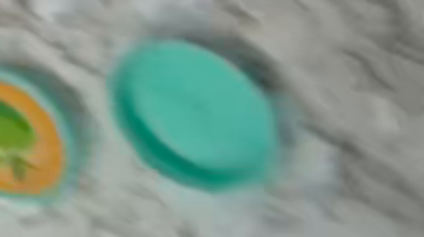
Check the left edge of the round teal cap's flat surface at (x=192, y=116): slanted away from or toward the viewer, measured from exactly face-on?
away

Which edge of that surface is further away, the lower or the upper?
lower

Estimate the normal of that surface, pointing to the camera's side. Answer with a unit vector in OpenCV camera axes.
[-0.15, 0.16, -0.98]

